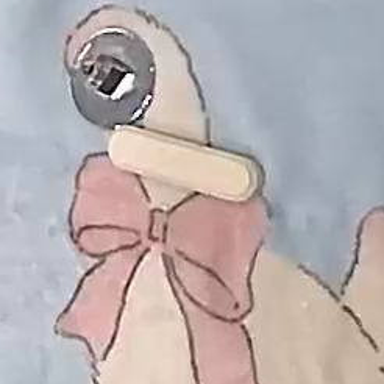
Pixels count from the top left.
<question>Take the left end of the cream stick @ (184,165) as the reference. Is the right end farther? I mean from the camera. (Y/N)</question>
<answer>N</answer>
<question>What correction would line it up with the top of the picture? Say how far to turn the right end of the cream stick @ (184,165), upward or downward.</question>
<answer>Turn it 16° upward.</answer>
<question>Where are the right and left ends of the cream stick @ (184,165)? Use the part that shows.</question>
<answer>(262,187) and (108,142)</answer>
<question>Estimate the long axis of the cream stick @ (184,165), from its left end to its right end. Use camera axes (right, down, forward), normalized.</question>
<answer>[0.89, 0.23, -0.39]</answer>
